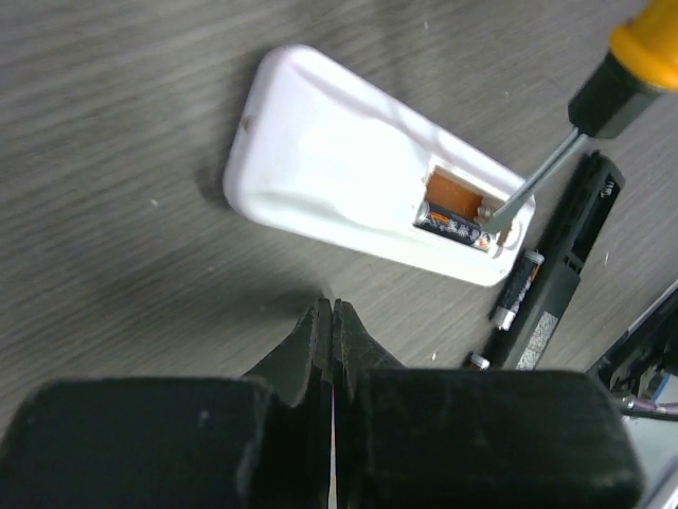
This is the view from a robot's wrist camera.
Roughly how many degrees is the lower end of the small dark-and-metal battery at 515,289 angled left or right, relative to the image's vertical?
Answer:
left by 26°
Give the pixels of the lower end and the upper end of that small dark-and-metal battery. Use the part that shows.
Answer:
497,327 and 534,251
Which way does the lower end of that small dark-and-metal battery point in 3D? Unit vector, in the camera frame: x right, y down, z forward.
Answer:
[-0.42, 0.91, 0.04]
